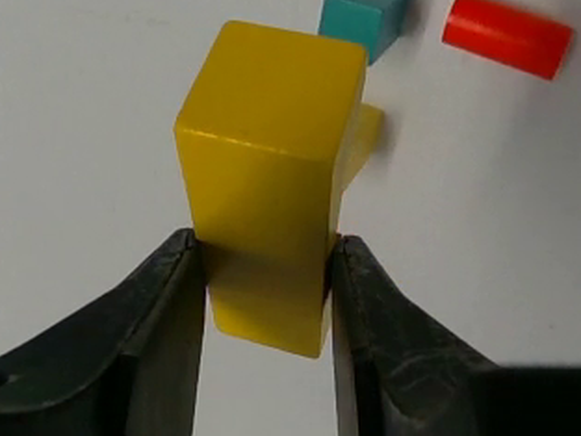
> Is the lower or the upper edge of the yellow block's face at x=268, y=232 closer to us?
upper
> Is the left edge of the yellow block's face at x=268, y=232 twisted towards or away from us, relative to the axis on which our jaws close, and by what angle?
away by 15°
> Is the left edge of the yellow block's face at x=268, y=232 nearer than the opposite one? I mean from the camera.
no
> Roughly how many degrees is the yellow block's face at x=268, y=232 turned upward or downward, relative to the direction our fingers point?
down by 2°
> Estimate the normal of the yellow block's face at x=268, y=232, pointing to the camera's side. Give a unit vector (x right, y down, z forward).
x=-0.27, y=0.81, z=-0.52
